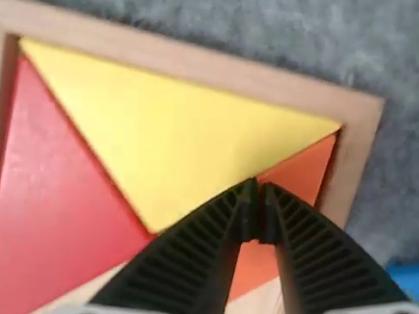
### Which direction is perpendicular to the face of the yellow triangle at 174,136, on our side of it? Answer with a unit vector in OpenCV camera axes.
(-0.13, 0.27, -0.95)

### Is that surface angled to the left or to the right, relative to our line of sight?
Left

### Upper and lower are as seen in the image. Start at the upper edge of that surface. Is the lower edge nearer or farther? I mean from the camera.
Farther

